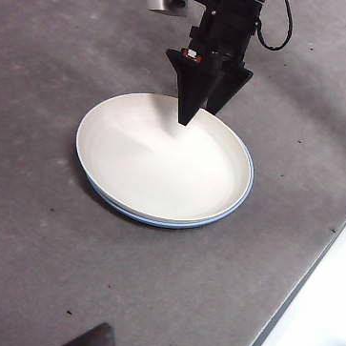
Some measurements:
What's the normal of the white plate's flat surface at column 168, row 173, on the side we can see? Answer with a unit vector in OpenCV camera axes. [0.11, -0.65, -0.75]
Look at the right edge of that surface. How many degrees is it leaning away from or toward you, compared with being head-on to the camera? 8 degrees away
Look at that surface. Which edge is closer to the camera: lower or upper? Lower
